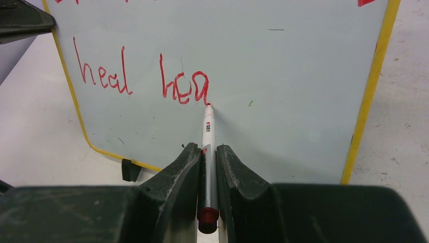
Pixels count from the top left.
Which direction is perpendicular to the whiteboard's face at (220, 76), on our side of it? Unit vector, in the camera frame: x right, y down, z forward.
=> (-0.43, 0.38, -0.82)
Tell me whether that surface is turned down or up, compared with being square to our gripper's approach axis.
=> Up.
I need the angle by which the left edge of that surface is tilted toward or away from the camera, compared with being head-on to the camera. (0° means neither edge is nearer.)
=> 25 degrees away from the camera.
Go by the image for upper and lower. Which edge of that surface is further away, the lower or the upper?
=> The lower edge.
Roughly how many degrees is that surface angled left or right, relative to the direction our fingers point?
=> 28 degrees left.
